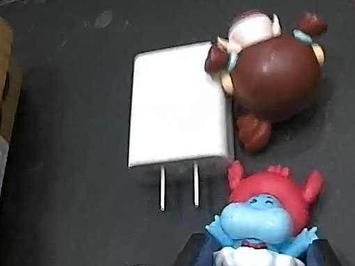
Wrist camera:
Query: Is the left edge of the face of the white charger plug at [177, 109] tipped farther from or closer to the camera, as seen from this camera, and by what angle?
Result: Farther from the camera by 21°.
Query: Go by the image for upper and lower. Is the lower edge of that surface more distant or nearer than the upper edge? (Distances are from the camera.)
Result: Nearer.
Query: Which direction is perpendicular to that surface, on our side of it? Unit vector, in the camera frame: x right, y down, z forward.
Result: (-0.32, -0.42, -0.85)
